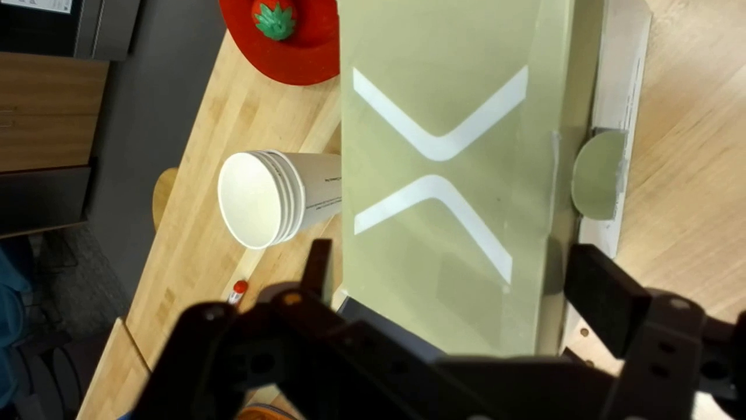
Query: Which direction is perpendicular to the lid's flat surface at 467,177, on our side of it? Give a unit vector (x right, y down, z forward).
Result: [-0.69, 0.19, -0.70]
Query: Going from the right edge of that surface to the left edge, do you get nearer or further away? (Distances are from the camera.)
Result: further away
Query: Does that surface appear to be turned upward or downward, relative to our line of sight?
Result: down
